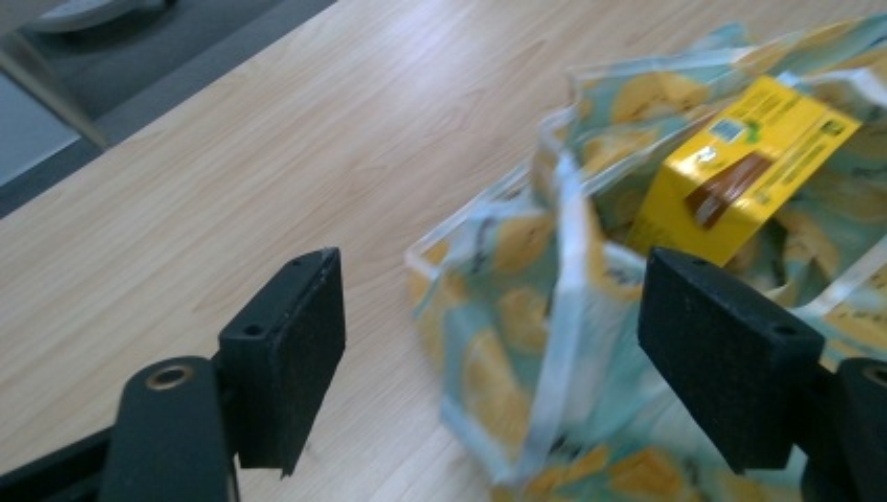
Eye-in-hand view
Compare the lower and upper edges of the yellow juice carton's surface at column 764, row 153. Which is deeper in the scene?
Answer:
Upper.
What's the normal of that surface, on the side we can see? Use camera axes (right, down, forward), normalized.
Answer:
(-0.09, -0.43, -0.90)
